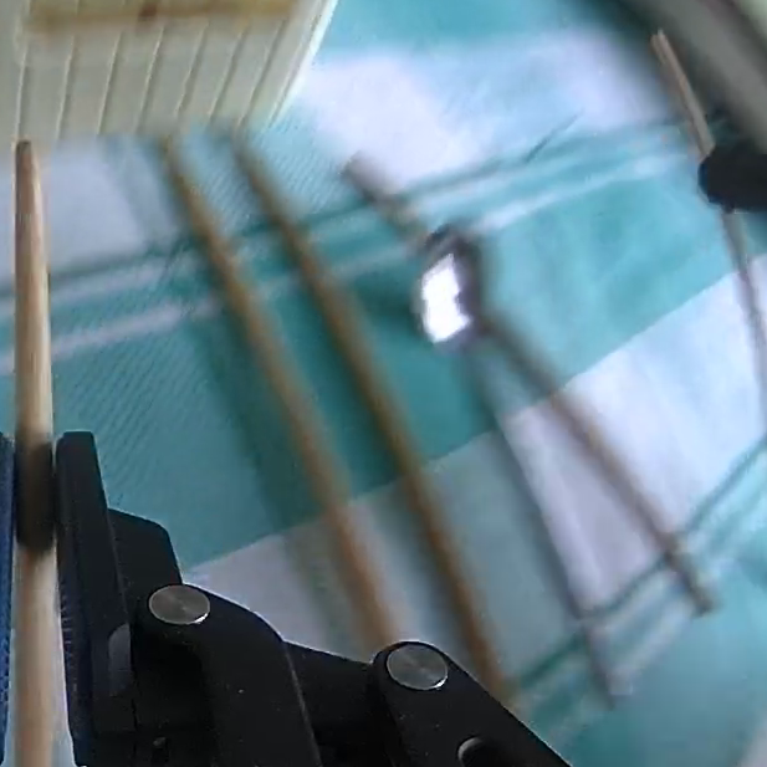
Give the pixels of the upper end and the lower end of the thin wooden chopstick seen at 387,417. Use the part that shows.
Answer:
239,139 and 505,705
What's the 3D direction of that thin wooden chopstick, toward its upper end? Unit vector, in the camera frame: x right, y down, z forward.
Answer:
[-0.45, -0.86, 0.23]
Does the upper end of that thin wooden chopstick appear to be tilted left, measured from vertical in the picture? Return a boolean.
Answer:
true
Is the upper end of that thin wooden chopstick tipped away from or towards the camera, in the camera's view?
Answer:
away from the camera
